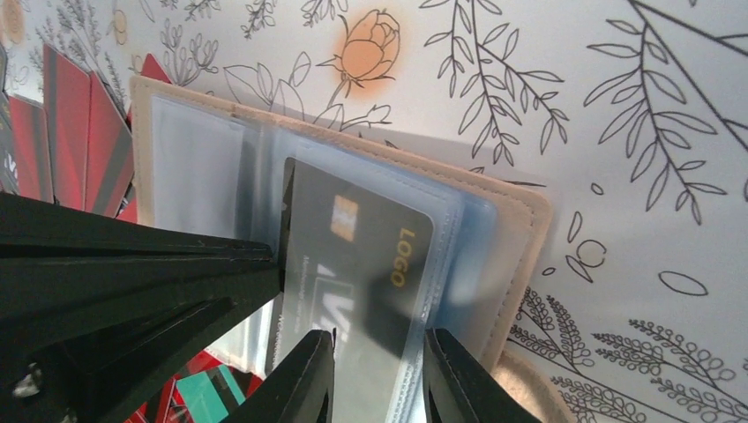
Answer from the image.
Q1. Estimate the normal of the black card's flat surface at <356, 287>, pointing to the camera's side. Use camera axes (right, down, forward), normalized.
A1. x=-0.56, y=0.17, z=-0.81

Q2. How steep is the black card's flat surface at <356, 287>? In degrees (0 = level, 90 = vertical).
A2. 2 deg

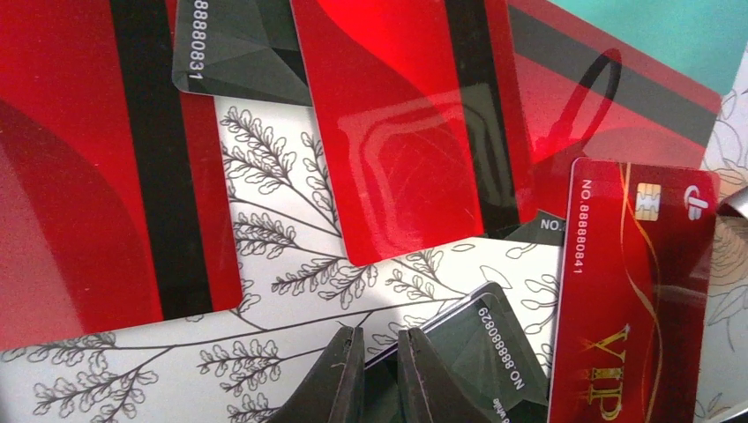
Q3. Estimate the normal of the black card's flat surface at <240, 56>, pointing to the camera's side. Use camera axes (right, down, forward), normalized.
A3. x=0.21, y=0.06, z=-0.98

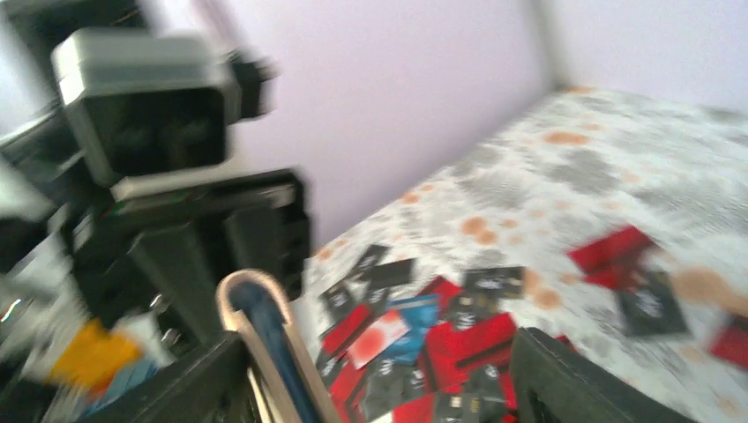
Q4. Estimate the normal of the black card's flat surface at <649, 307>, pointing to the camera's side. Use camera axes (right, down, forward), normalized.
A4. x=-0.47, y=-0.73, z=-0.50

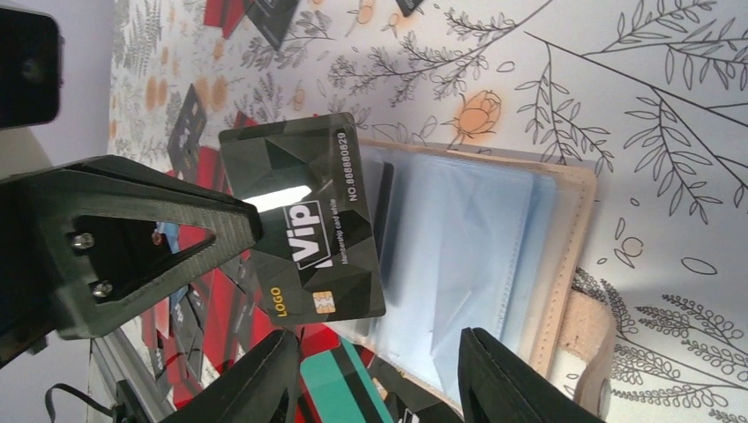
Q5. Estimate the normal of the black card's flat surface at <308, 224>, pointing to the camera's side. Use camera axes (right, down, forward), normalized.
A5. x=-0.08, y=0.31, z=-0.95

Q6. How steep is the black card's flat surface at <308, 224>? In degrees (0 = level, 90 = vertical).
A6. 43 deg

